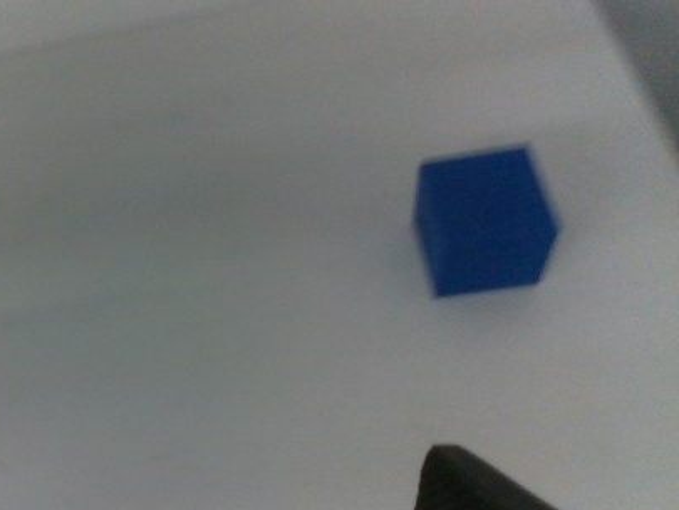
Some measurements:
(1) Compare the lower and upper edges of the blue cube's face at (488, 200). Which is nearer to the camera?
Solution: lower
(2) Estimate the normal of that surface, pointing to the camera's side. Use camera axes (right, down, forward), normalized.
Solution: [-0.07, -0.55, -0.83]
